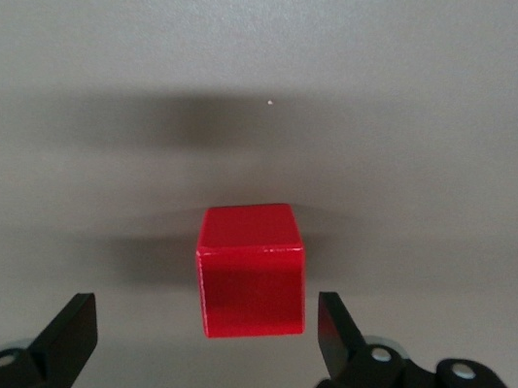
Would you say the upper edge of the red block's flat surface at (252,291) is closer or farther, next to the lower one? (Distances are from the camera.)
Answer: closer
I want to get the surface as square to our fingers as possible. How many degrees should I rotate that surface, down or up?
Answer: turn it up by 10°
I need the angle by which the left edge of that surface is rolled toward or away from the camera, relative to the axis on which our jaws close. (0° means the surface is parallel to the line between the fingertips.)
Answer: 0°
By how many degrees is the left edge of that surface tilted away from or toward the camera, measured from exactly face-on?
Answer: toward the camera by 3°
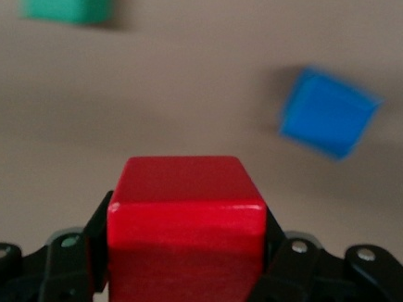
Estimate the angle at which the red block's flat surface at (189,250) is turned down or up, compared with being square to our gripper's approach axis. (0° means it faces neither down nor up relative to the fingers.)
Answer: down by 4°
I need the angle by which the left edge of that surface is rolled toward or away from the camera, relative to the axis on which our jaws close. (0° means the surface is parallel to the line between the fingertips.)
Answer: toward the camera by 5°
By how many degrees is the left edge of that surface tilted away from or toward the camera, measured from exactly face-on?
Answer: toward the camera by 3°
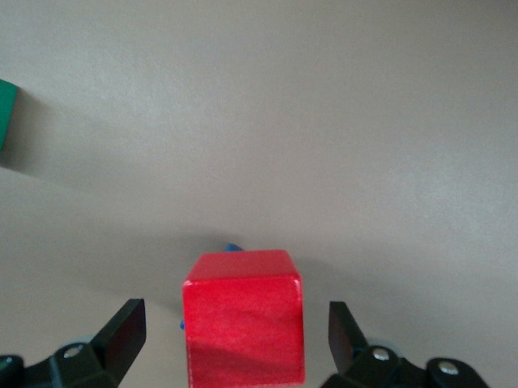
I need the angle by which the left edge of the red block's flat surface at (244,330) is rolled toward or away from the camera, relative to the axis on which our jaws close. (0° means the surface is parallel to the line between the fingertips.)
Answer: away from the camera by 1°
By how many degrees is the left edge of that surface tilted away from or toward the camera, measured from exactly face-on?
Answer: away from the camera by 3°
